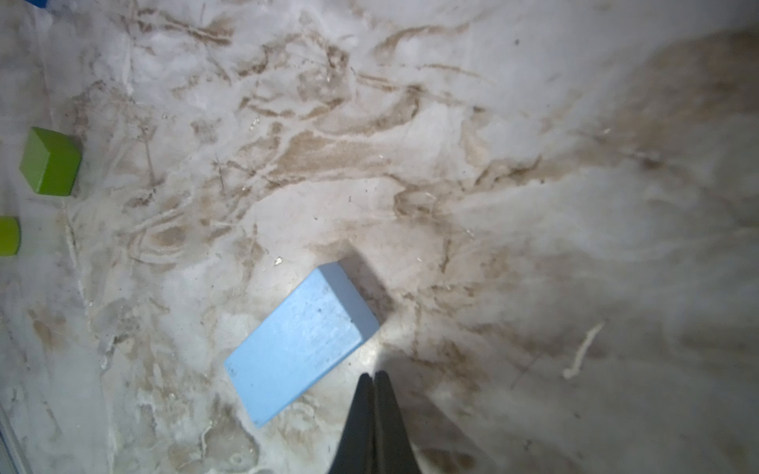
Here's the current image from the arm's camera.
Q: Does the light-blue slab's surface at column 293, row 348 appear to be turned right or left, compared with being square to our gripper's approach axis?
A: left
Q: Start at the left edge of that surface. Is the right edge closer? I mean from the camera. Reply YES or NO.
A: YES
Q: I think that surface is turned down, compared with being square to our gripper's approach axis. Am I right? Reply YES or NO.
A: NO
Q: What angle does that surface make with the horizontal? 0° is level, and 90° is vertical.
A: 0 degrees
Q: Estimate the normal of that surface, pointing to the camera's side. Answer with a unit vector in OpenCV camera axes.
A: [-0.35, 0.01, -0.94]
